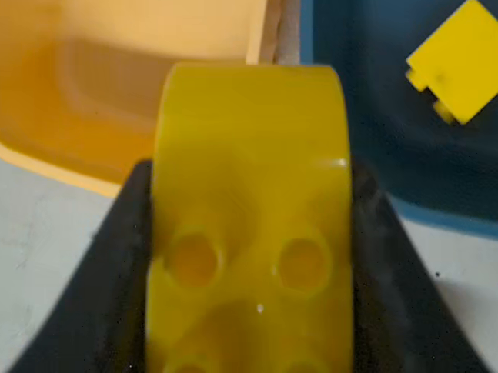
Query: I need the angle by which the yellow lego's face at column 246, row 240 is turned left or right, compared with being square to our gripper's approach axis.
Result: left by 2°
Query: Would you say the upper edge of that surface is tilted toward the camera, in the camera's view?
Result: yep
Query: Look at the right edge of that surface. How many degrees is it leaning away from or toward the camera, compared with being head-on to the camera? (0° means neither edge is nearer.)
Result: toward by 1°
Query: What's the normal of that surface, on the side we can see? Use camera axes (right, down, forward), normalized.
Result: x=-0.01, y=0.16, z=-0.99
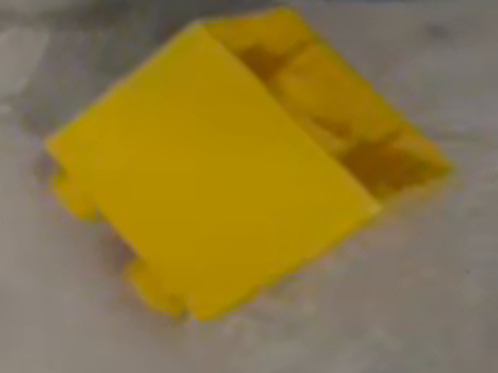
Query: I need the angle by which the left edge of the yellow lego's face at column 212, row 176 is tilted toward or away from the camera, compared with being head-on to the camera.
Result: away by 20°
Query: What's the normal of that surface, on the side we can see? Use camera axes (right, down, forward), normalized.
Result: x=-0.33, y=0.15, z=-0.93
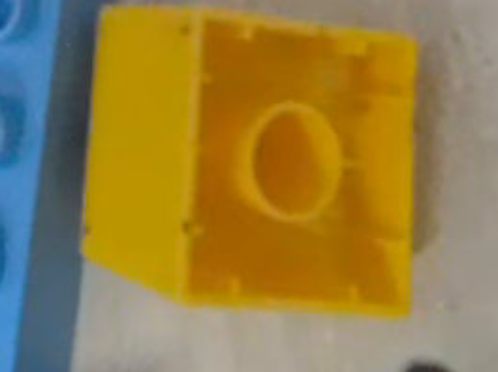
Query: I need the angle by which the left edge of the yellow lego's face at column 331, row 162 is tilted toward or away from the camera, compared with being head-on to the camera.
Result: toward by 26°
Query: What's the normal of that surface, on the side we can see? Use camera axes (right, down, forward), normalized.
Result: x=0.38, y=0.17, z=-0.91
